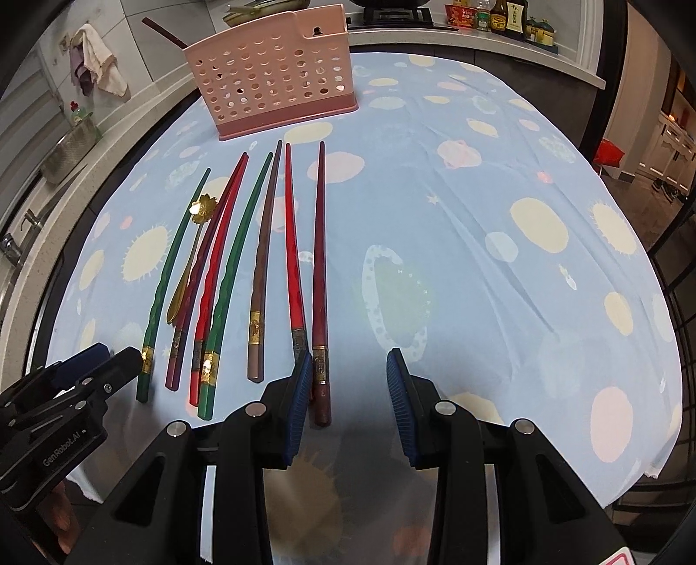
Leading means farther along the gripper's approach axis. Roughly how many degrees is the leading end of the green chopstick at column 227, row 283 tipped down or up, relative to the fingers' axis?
46° up
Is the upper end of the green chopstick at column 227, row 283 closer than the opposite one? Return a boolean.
False
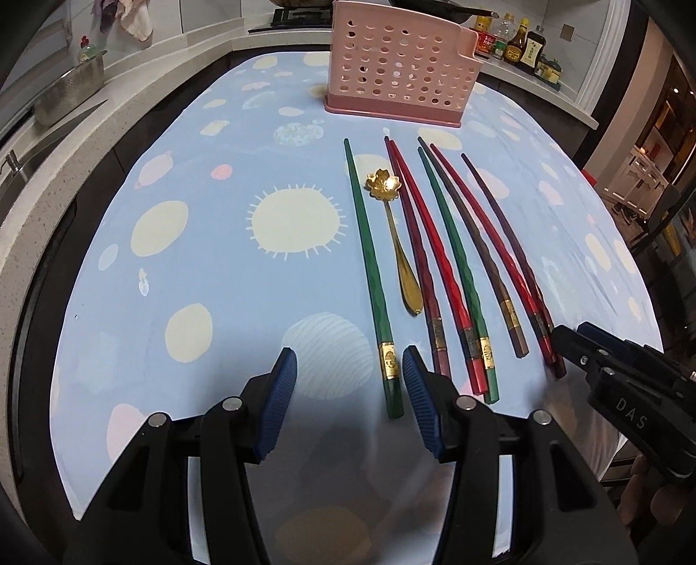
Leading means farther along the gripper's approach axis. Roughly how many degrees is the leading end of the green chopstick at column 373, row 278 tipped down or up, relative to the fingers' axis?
45° up
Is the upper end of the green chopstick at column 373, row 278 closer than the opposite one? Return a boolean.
False
